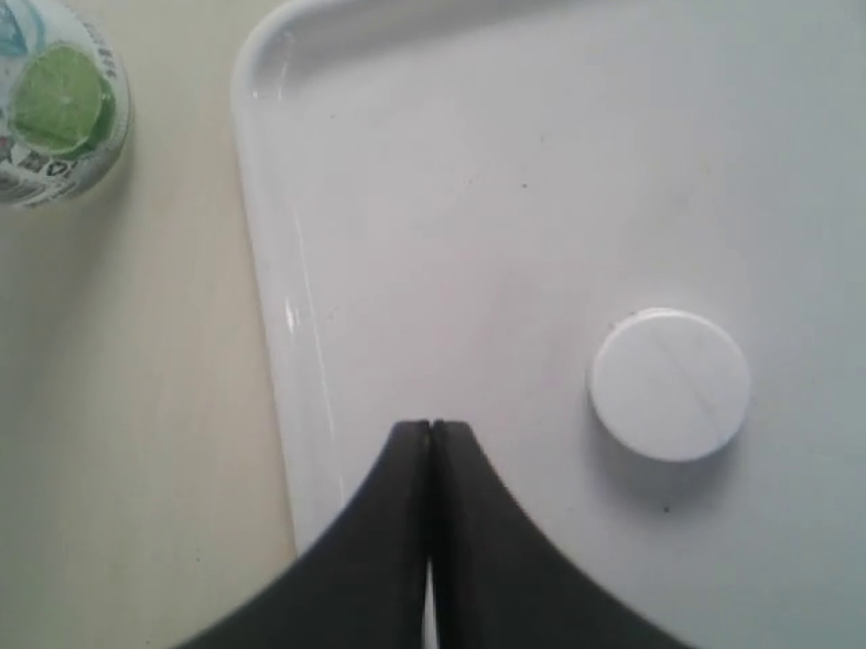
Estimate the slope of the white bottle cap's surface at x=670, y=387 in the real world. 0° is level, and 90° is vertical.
2°
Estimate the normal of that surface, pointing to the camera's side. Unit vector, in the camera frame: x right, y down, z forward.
[-0.20, -0.02, -0.98]
